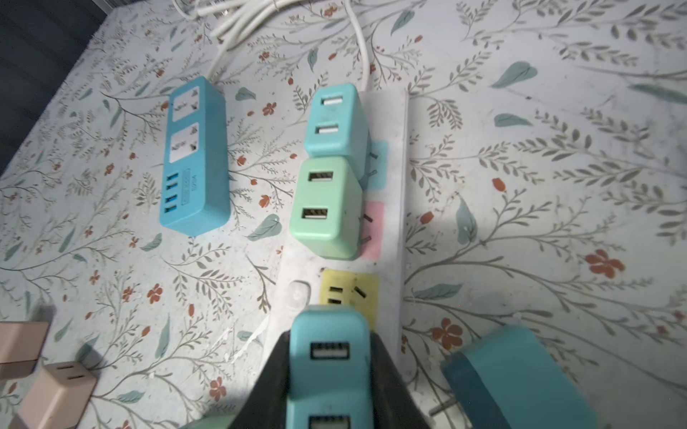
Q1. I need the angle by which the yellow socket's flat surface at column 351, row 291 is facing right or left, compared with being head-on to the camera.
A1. left by 14°

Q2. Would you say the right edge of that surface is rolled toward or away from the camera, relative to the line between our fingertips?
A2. toward

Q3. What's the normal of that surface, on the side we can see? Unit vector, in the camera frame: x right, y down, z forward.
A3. [-0.27, -0.33, -0.90]

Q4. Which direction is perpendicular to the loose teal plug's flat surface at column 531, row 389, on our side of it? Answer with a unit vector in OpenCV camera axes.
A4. [-0.21, -0.36, -0.91]

